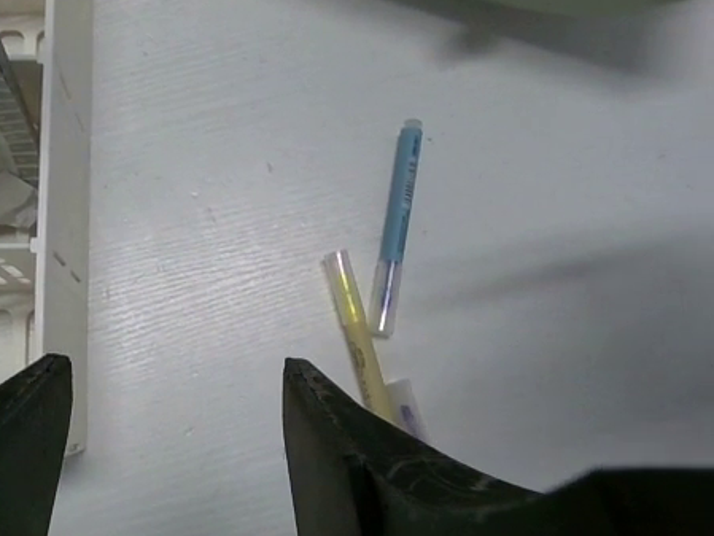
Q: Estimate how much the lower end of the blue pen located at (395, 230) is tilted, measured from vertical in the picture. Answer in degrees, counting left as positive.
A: 9
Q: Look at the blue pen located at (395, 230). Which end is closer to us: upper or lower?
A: lower
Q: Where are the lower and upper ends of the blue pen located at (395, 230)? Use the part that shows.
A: (378, 336) and (413, 119)
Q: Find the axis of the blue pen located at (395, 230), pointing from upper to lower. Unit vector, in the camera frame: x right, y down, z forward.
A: [-0.15, 0.96, -0.24]
